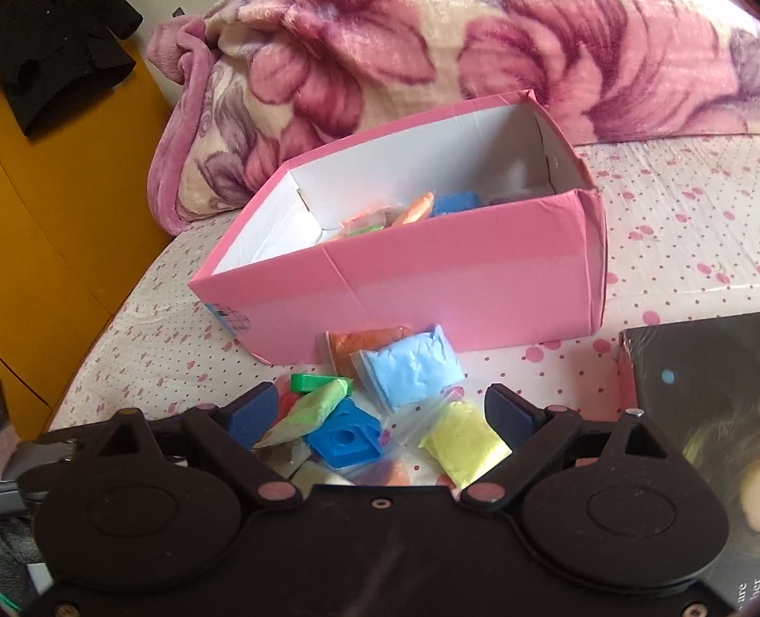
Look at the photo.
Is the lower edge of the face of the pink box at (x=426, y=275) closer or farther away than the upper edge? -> Farther away.
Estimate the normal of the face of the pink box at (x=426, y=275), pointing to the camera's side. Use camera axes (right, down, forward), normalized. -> (-0.19, 0.73, -0.65)
